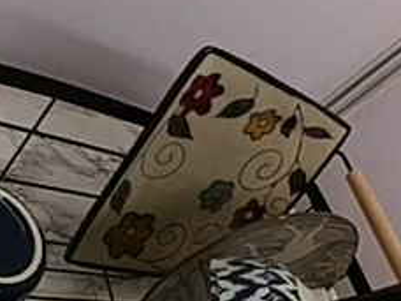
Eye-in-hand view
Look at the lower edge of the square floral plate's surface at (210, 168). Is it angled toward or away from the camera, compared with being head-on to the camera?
Away from the camera.
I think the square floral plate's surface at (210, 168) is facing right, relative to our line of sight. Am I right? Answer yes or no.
Yes.
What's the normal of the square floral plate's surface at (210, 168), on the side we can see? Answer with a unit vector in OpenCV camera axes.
[0.47, 0.60, -0.65]
